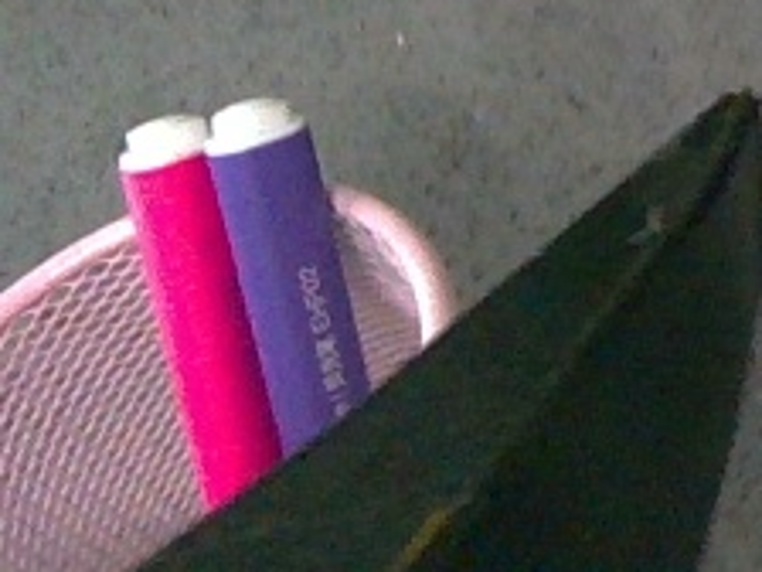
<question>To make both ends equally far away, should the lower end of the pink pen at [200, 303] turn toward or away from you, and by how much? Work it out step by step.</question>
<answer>Ends: lower [248, 493]; upper [153, 120]
Axis, upper to lower (right, down, forward): [0.27, 0.92, 0.29]
Result: turn it 16° toward me</answer>
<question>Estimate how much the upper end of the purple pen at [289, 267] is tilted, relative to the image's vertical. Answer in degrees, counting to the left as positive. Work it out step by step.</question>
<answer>Ends: upper [250, 101]; lower [330, 439]
Result: 13</answer>
